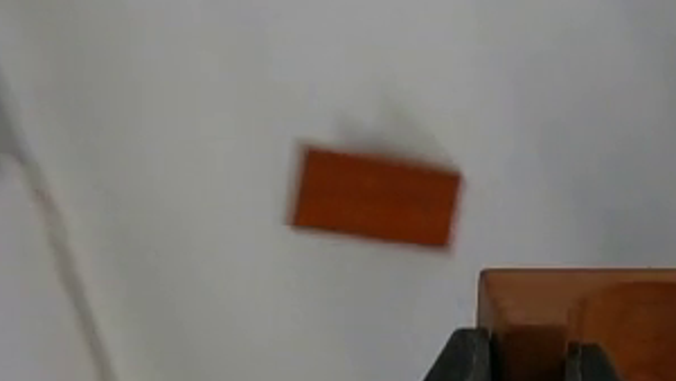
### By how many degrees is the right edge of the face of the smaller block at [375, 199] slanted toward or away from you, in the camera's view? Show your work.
Normal (right, down, forward): [0.15, 0.08, -0.99]
Result: Away by 11°.

